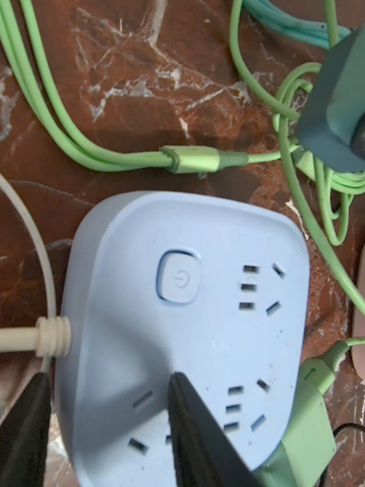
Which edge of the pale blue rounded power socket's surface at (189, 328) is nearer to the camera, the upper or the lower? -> The upper edge
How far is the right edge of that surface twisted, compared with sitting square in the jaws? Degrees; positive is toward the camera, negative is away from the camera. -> -22
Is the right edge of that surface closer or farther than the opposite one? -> Farther
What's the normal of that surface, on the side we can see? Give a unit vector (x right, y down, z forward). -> (0.59, 0.11, -0.80)
